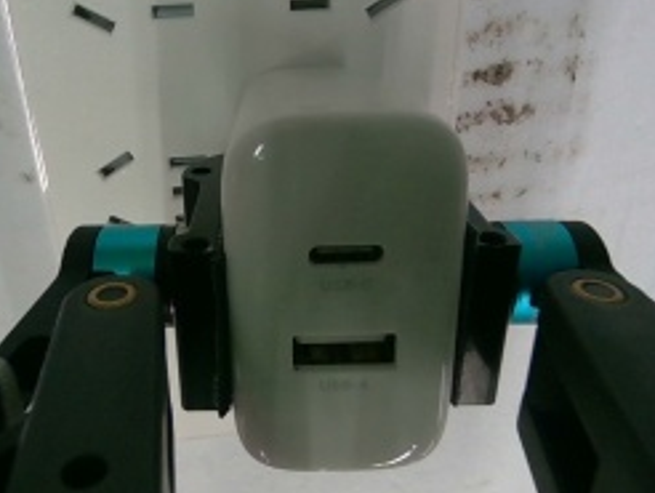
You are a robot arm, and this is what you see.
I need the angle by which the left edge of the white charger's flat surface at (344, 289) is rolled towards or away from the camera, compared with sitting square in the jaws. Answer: towards by 1 deg
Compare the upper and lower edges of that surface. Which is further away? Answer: lower
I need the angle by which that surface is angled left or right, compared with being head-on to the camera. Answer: right by 9 deg
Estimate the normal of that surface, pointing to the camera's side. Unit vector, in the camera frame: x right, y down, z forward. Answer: [0.12, 0.37, -0.92]
